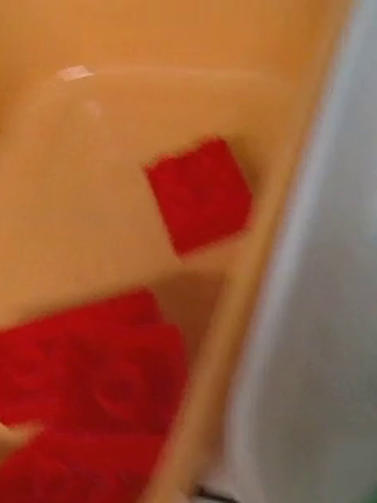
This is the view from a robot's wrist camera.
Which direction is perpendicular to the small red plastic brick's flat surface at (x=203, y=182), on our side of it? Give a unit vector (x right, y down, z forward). (-0.21, -0.43, -0.88)
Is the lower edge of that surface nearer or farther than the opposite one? Nearer
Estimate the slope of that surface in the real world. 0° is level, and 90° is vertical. 7 degrees
